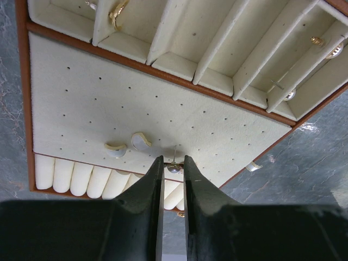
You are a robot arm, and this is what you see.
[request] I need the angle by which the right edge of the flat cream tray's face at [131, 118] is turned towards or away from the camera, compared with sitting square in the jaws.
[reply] away by 2°
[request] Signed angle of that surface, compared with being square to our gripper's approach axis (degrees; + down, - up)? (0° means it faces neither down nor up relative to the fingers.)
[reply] -3
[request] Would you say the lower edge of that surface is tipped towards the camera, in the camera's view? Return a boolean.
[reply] false
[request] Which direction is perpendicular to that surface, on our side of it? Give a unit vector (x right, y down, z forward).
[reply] (0.03, 0.74, -0.68)
